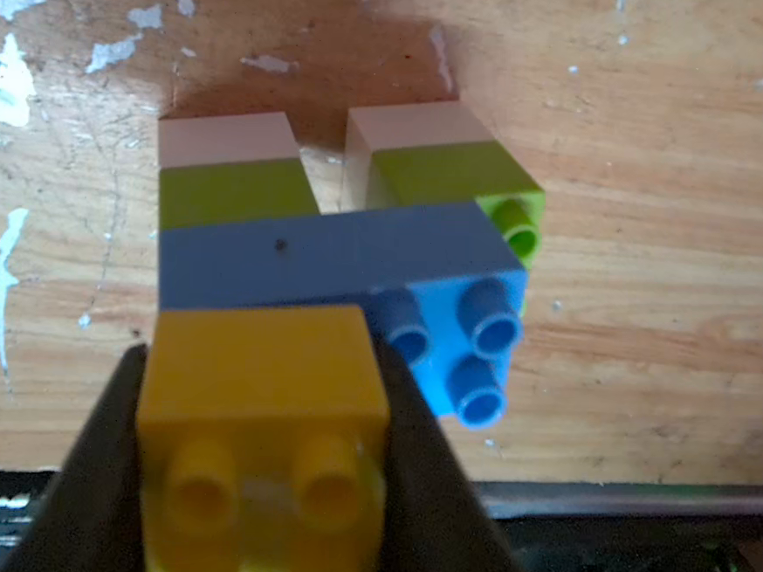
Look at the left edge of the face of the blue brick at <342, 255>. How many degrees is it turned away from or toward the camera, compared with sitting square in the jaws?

0°

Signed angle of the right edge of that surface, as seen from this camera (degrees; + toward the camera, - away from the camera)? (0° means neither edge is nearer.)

-6

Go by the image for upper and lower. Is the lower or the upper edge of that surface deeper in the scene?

upper

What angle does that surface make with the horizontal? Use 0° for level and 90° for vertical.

89°

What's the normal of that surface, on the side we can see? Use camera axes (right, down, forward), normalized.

(0.10, -0.70, -0.70)

